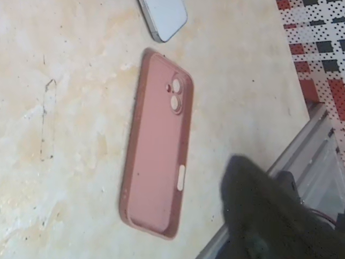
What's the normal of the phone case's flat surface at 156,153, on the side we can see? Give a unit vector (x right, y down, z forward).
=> x=0.81, y=0.04, z=-0.58
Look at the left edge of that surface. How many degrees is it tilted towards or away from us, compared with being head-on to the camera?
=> 52° towards
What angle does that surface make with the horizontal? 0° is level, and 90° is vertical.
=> 1°
